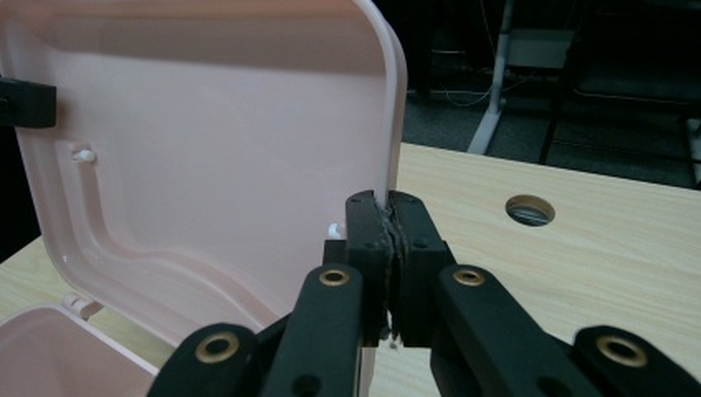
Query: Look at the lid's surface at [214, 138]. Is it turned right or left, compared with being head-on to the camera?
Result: left
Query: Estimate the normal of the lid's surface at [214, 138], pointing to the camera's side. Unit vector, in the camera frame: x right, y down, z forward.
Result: [-0.37, 0.24, -0.90]
